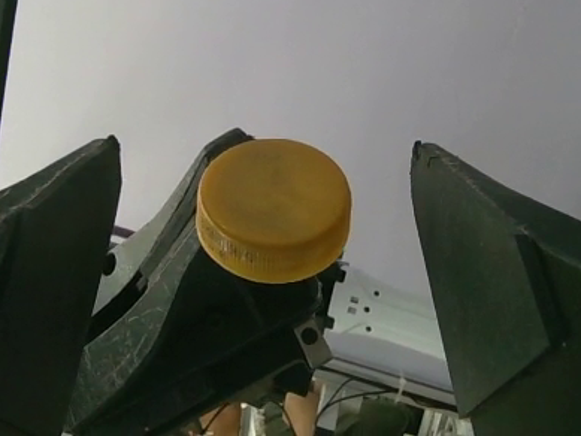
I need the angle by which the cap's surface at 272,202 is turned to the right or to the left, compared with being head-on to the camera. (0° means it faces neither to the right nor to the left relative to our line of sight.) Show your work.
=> Normal (right, down, forward): (-0.01, -0.53, -0.85)
Result: to the left by 3 deg
